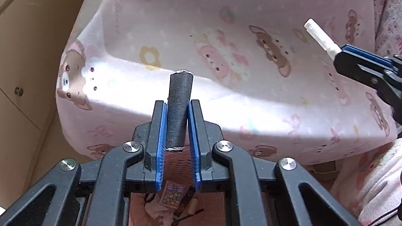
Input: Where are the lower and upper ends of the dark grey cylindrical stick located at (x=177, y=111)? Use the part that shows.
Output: (x=174, y=152) and (x=180, y=70)
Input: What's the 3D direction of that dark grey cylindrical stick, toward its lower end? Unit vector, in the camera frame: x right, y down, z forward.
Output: [-0.04, 0.98, -0.20]
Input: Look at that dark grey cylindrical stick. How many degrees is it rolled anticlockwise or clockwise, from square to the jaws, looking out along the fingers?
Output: 6° clockwise
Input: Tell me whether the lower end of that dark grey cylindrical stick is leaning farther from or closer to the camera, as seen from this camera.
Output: Closer
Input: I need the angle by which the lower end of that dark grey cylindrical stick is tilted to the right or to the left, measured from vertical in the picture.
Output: 5° left
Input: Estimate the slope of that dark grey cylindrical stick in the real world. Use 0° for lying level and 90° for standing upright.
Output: 14°
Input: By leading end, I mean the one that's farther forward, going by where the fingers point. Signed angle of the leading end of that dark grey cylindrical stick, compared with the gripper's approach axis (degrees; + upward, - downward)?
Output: 47
